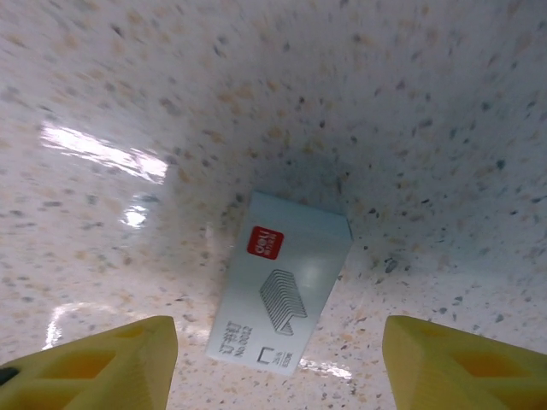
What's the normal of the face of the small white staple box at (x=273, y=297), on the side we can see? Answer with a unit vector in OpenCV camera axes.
[-0.06, 0.36, -0.93]
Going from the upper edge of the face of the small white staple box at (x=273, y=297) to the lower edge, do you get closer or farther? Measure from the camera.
farther
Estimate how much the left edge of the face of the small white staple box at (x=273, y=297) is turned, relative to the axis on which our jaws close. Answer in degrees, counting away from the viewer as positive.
3
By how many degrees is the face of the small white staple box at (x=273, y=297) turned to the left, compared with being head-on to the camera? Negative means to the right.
5
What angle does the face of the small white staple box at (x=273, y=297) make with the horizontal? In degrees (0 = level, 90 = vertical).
3 degrees
